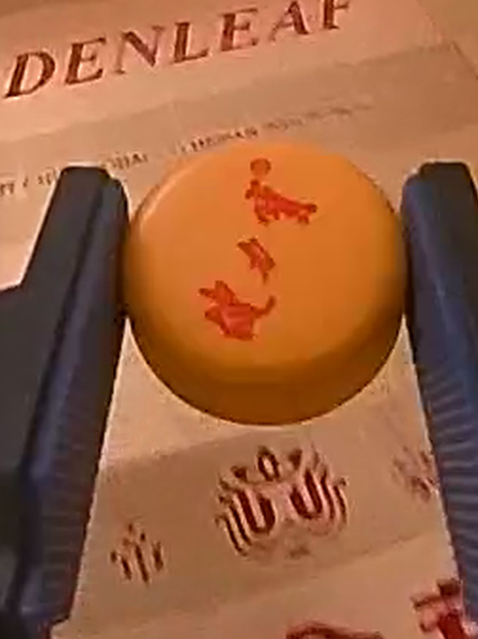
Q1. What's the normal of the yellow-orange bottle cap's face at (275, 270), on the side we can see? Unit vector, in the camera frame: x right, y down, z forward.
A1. [-0.05, -0.38, -0.92]

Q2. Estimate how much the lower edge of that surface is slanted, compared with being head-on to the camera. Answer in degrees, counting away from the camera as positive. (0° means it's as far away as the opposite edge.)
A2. -25

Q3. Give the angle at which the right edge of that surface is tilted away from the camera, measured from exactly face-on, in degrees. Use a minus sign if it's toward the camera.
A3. -1

